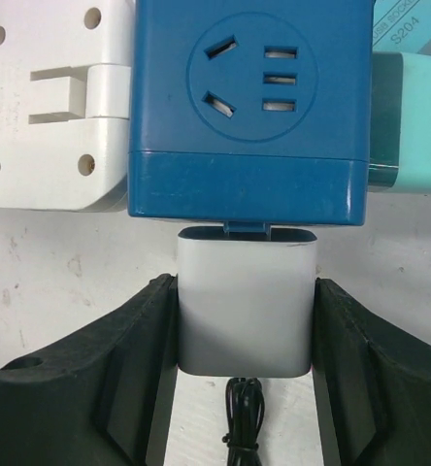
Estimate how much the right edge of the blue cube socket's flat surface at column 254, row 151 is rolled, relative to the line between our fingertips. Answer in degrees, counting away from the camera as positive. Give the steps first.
Normal (right, down, forward): [-0.09, 0.01, -1.00]
Line between the fingertips: [1.00, 0.00, -0.08]
Result: 0
